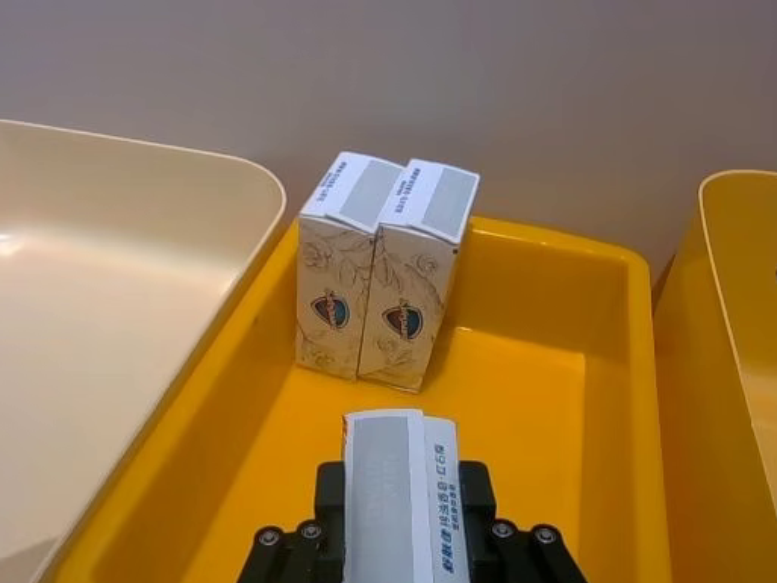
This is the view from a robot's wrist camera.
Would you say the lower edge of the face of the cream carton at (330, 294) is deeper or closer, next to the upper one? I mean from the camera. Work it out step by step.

Normal (right, down, forward): [-0.26, 0.60, -0.76]
Result: deeper

